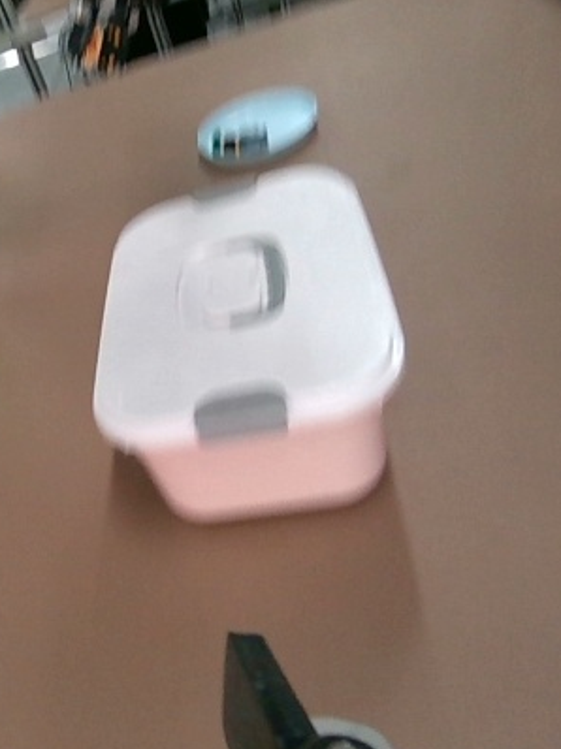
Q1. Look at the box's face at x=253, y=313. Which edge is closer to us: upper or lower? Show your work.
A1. Normal (right, down, forward): [-0.18, -0.67, -0.72]
Result: Lower.

